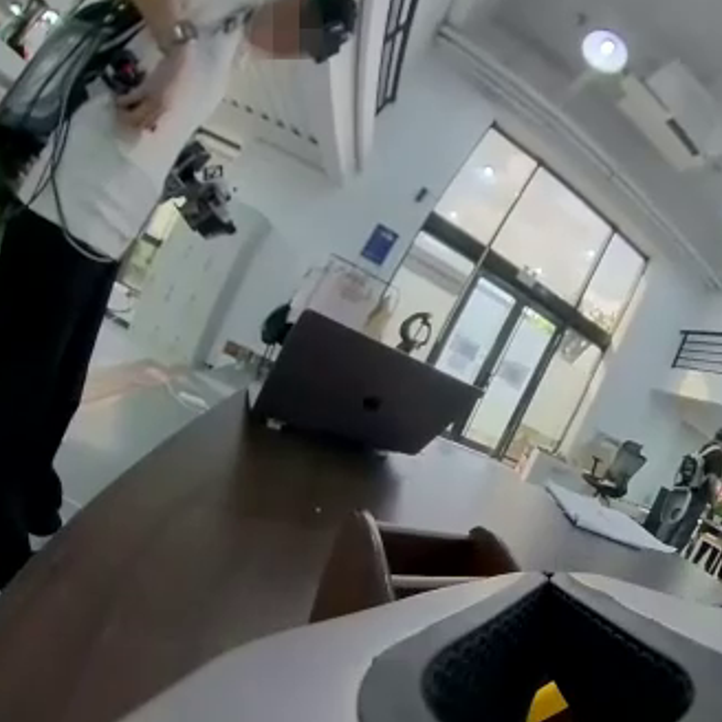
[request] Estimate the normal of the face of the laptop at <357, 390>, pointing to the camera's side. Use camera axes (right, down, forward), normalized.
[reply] (-0.05, 0.70, -0.71)
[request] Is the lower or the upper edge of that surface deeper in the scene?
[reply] the lower edge
